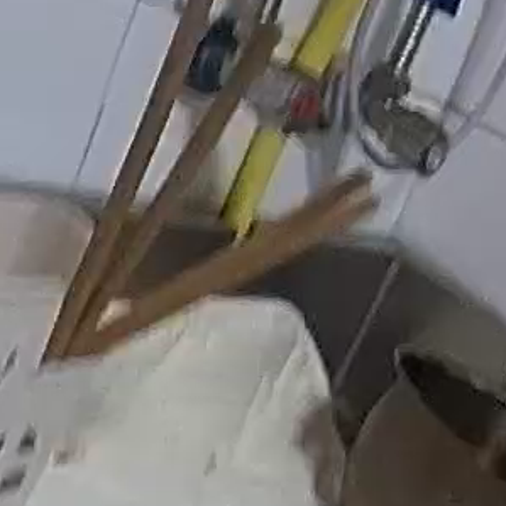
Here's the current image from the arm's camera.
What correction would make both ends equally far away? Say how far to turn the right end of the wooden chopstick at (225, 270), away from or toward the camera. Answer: turn it 7 degrees away from the camera
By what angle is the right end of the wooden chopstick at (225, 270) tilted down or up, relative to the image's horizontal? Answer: 28 degrees up
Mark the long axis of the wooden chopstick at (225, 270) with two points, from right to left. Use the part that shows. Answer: (376, 188) and (73, 350)
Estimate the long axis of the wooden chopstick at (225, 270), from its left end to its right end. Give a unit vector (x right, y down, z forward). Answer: (0.88, -0.46, -0.08)
